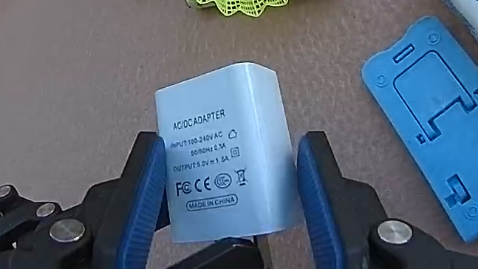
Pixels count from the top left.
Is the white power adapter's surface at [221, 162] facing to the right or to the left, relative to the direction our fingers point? Left.
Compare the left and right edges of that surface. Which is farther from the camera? Left.
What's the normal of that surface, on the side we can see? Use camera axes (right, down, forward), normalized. x=-0.47, y=-0.11, z=-0.88
